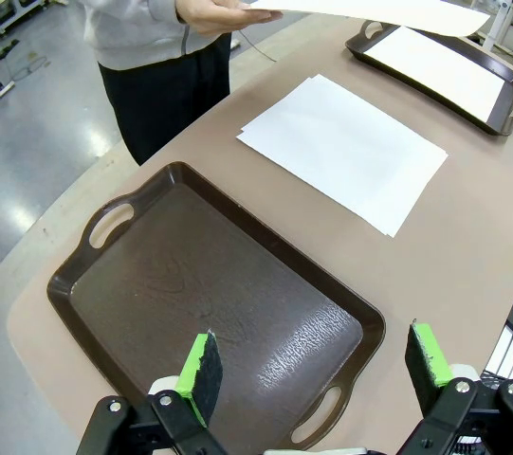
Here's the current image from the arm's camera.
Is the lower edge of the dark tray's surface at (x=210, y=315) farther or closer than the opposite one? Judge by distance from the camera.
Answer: closer
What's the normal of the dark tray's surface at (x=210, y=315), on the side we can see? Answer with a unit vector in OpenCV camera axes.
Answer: [-0.07, -0.45, -0.89]
